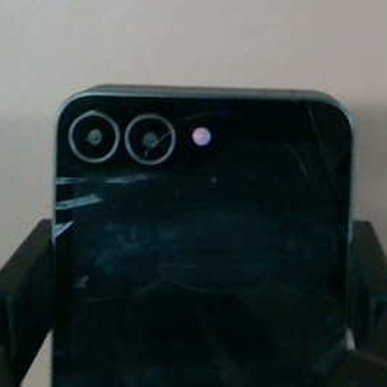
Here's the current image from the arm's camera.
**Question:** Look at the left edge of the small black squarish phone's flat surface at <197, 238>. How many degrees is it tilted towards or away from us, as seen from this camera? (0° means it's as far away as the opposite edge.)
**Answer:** 0 degrees

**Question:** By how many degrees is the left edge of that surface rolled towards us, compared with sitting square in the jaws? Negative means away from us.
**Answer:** 5

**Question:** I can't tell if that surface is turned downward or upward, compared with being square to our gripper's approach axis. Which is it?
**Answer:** up

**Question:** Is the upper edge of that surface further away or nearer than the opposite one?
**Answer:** nearer

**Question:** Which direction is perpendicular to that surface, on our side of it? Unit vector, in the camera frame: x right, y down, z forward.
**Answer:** [0.00, 0.22, -0.98]

